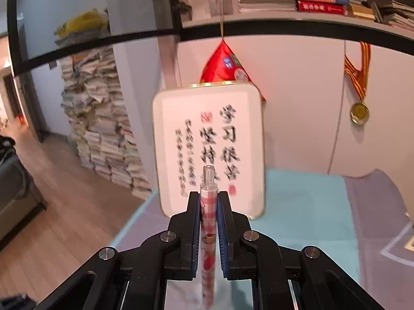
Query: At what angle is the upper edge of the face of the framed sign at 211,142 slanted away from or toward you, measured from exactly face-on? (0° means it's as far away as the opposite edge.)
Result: 4° toward me
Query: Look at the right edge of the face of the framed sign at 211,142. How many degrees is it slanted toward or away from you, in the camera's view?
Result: 6° toward me
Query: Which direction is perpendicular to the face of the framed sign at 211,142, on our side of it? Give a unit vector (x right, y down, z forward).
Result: [-0.13, 0.13, -0.98]
